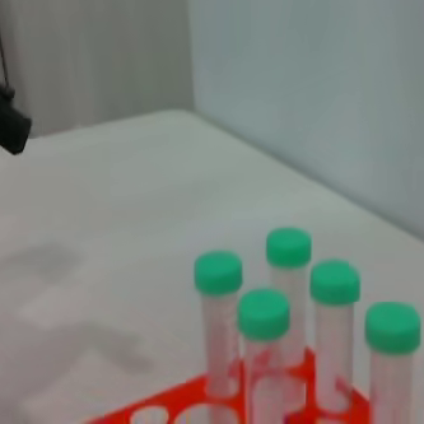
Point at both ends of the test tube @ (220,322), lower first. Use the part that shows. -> (224,398) and (216,251)
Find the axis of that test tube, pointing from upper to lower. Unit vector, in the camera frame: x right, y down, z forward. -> x=0.05, y=0.78, z=0.63
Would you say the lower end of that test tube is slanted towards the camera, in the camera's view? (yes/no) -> No.
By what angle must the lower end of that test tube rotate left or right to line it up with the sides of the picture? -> Turn it 3° left.
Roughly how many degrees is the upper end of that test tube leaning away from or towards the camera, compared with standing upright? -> 13° towards.
